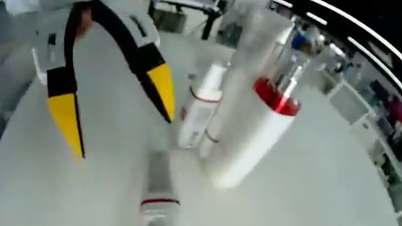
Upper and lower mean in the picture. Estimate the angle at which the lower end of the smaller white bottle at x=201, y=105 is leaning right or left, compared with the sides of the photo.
Left by 21 degrees

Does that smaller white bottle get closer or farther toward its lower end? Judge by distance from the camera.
Farther

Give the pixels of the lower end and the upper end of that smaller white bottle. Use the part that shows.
x=183, y=149 and x=217, y=61

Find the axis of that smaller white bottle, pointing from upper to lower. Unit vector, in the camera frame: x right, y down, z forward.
x=-0.33, y=0.82, z=0.47

